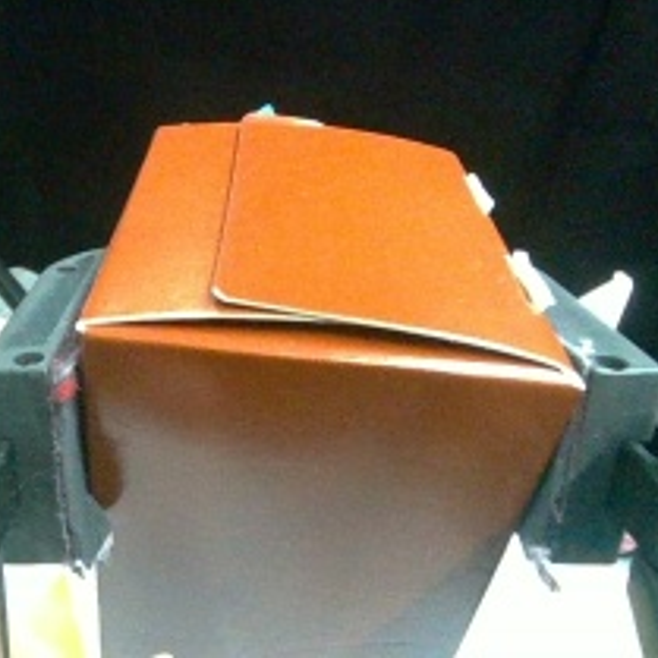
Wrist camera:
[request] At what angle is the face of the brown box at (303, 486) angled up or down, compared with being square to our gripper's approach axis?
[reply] 11 degrees down
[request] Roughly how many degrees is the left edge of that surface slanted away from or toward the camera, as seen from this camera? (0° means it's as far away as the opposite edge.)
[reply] 3 degrees toward
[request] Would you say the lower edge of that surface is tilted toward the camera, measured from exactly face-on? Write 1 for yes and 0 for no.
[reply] 0
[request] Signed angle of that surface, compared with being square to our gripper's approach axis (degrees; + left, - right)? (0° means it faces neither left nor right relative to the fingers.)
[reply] 3
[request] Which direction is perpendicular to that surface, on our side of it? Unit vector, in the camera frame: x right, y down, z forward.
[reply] (0.08, 0.54, -0.84)
